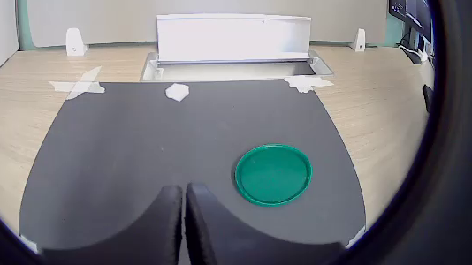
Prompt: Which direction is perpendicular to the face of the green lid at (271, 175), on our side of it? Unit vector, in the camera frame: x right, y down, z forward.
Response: x=0.07, y=-0.71, z=-0.70

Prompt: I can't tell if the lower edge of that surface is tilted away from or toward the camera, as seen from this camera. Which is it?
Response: Toward.

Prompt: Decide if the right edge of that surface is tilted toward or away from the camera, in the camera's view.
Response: Away.

